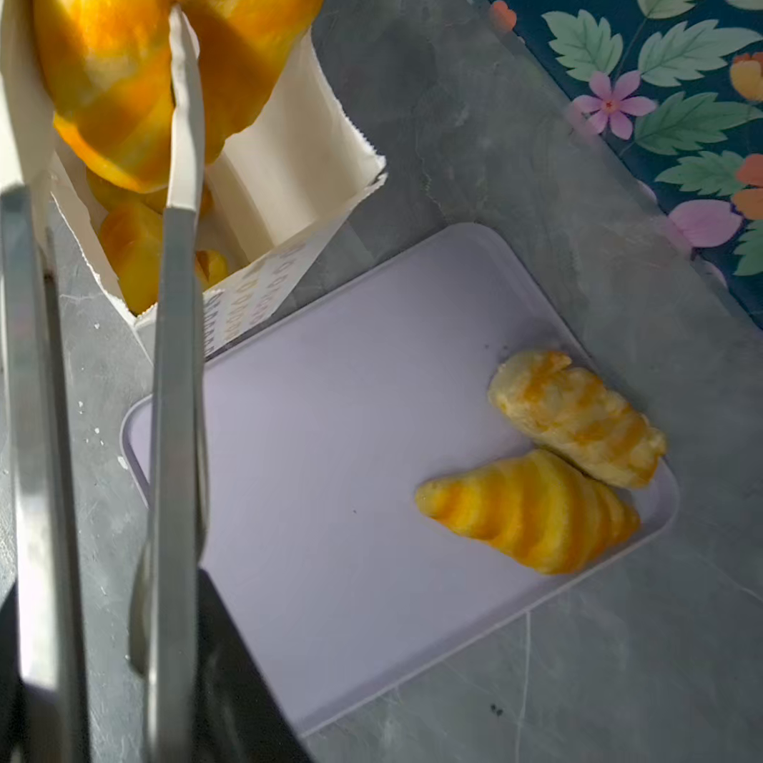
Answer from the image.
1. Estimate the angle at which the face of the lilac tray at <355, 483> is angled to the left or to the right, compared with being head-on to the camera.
21 degrees right
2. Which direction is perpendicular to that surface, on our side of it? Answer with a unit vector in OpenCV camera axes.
(0.39, -0.10, -0.91)
